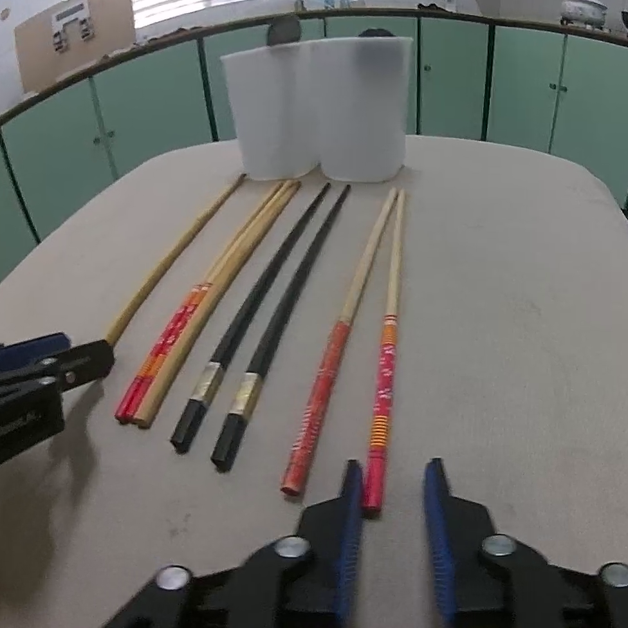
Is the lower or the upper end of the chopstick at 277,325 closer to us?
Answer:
lower
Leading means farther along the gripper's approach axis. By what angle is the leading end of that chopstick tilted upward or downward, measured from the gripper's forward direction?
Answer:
33 deg up
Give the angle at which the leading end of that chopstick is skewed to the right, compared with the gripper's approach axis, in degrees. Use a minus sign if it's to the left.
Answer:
7
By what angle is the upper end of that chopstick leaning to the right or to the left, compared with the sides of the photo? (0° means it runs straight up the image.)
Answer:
24 deg right
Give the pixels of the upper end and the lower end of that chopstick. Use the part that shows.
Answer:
348,185 and 219,470
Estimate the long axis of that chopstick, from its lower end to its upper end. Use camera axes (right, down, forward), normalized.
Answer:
x=0.24, y=-0.64, z=0.73
